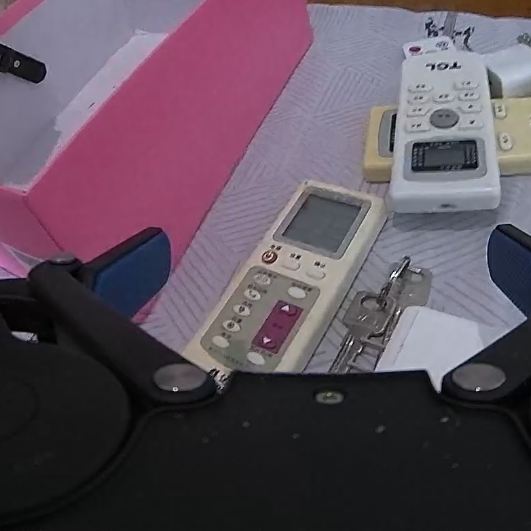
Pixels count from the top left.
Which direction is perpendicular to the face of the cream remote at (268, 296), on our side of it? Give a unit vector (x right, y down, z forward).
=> (-0.26, -0.56, -0.79)
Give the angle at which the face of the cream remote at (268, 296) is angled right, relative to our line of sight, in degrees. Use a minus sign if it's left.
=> -17
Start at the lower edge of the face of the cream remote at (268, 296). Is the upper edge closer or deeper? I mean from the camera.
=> Deeper
